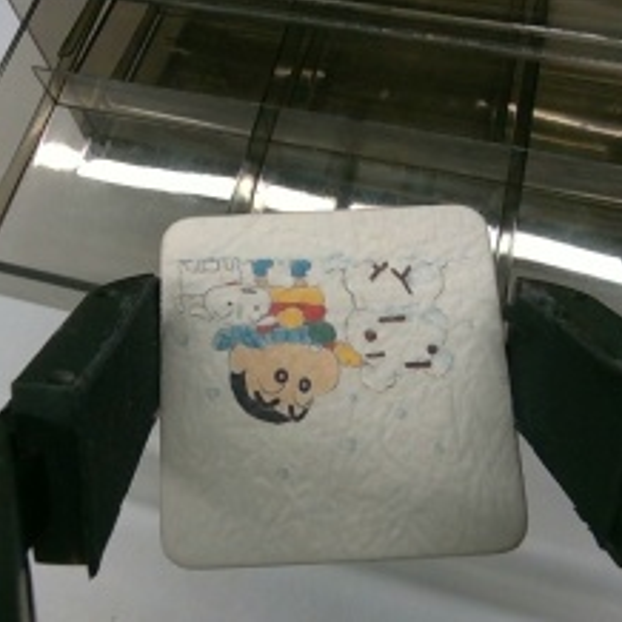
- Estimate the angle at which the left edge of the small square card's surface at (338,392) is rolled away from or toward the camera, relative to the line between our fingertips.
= away by 2 degrees
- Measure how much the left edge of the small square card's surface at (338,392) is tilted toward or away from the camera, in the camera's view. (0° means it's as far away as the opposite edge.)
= toward by 4 degrees
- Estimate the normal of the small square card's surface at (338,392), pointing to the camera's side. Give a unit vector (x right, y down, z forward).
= (0.02, -0.20, -0.98)
